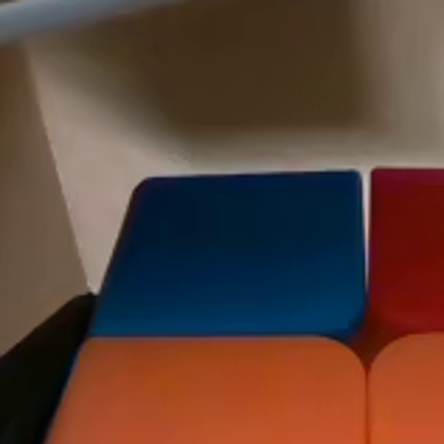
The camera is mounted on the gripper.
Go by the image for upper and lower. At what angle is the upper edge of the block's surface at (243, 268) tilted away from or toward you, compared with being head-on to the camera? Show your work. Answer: Normal (right, down, forward): x=-0.09, y=-0.74, z=-0.67
Result: Away by 45 degrees
